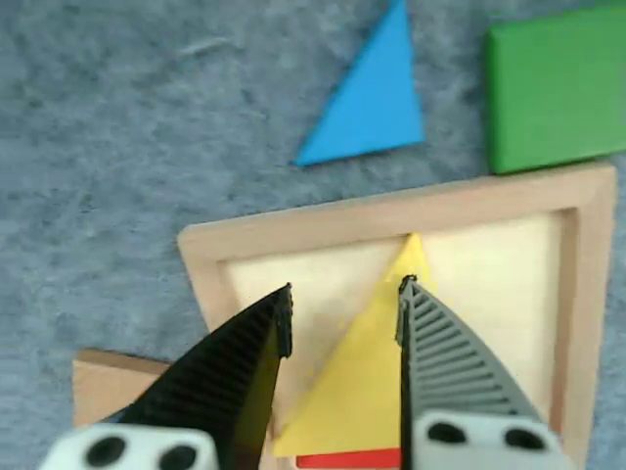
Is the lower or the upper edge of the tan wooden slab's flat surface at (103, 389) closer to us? Upper
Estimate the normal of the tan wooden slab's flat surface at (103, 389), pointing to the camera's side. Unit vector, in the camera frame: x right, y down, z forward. [-0.01, 0.37, -0.93]
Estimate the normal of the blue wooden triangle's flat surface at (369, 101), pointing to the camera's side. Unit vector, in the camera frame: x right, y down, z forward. [-0.05, 0.43, -0.90]
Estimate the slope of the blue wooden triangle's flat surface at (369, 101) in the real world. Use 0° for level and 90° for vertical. 1°
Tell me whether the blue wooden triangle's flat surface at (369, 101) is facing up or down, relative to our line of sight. Down
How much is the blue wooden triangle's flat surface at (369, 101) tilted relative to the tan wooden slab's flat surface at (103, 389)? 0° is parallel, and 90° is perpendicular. 4°
